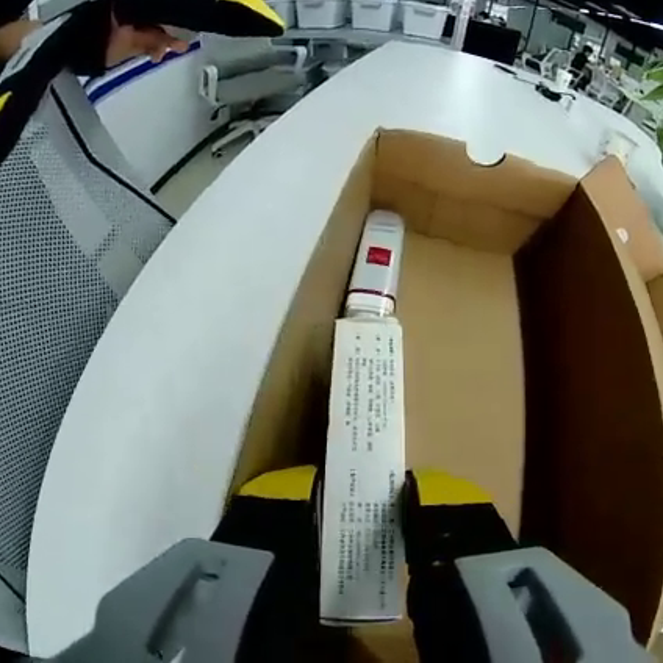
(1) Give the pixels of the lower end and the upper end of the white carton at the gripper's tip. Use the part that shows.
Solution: column 360, row 625 and column 367, row 317
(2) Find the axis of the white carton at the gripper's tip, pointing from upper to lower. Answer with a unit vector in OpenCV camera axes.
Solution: (-0.08, 0.83, -0.56)
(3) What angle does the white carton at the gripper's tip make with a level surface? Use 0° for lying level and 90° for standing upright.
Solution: 2°
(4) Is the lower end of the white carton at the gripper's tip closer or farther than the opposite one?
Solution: Closer
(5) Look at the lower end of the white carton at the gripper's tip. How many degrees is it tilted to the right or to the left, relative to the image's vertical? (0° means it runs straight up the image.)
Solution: To the left by 1°
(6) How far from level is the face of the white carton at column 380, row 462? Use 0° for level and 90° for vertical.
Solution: 3°
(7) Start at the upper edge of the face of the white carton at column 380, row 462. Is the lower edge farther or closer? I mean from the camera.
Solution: Closer
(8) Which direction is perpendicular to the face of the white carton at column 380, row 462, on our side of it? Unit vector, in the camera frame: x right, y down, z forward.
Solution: (0.01, -0.56, -0.83)
